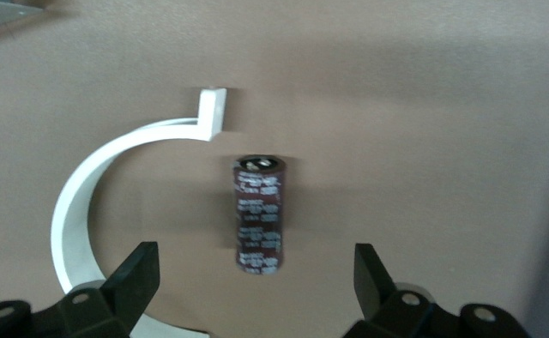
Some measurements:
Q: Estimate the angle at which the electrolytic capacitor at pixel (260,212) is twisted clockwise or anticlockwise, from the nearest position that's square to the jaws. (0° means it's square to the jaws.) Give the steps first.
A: Ends: lower (260,273); upper (260,155)
Axis, upper to lower (right, down, forward): [-0.01, 0.93, 0.36]
Fingers: [0.01, -0.19, 0.98]
Result: clockwise by 2 degrees
